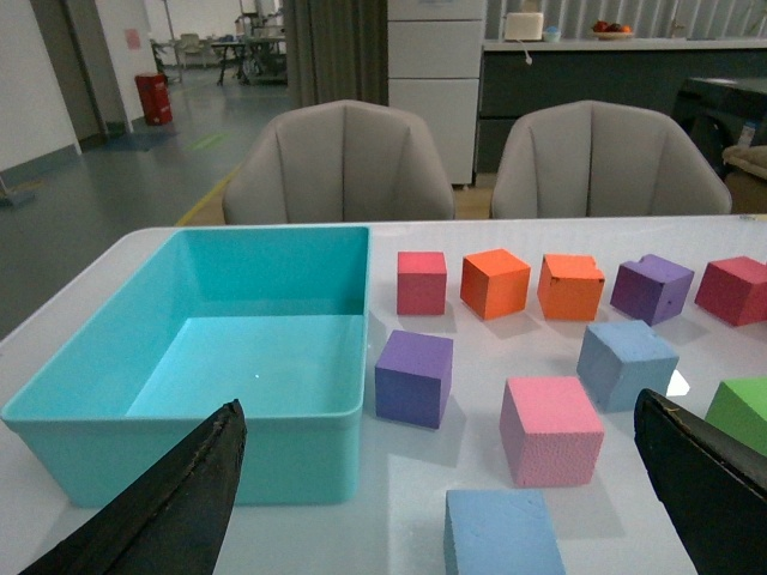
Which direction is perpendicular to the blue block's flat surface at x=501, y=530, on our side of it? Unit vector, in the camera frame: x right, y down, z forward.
[0.00, -0.87, -0.49]
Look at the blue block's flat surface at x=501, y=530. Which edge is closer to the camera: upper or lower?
the lower edge
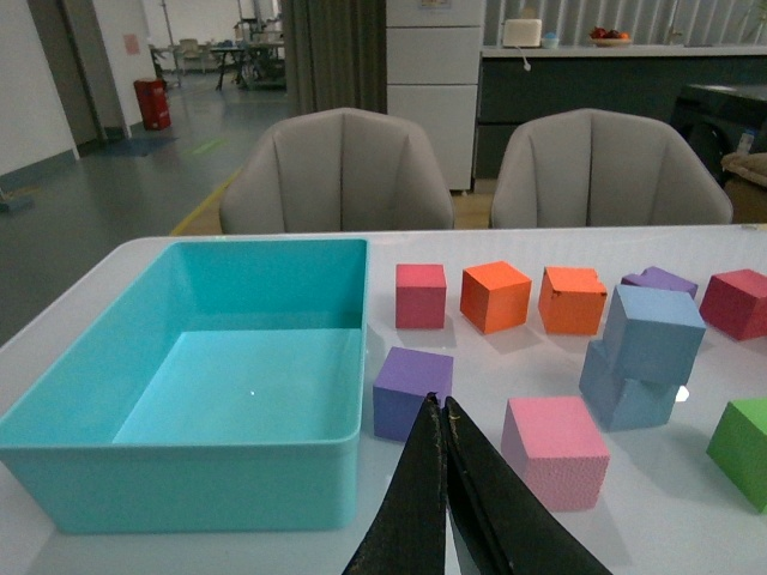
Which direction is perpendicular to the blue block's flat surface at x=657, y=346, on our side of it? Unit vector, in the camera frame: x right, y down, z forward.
[-0.25, 0.48, -0.84]
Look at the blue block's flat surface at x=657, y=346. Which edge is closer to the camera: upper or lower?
the upper edge
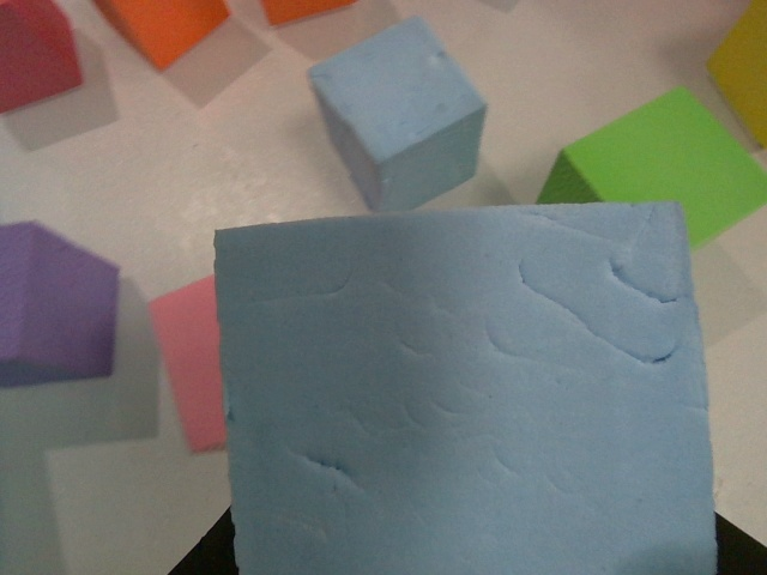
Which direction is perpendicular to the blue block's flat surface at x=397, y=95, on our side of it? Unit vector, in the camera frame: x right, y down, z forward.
[-0.06, -0.30, -0.95]
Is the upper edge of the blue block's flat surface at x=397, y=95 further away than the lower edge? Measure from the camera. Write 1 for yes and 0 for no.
1
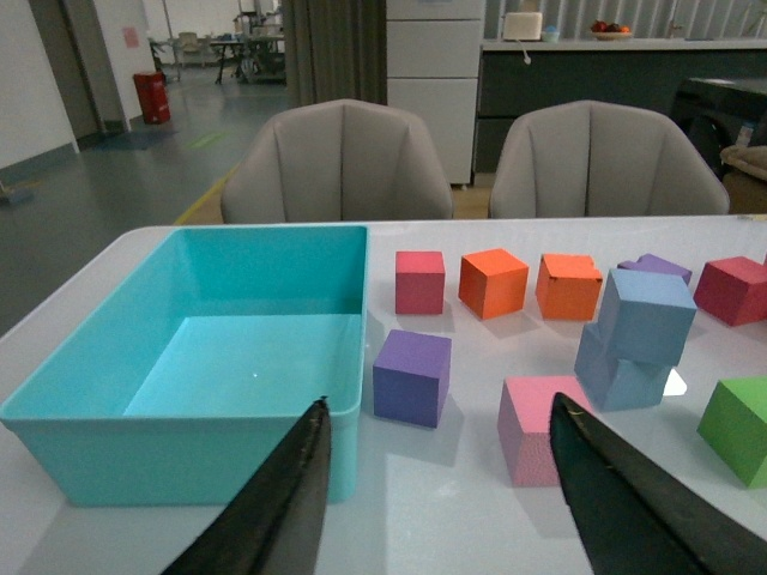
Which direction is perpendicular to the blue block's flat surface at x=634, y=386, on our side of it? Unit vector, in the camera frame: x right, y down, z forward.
[0.11, 0.51, -0.86]
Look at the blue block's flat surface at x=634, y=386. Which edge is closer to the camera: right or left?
the left edge
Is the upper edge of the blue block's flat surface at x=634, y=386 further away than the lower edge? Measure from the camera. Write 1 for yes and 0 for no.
0
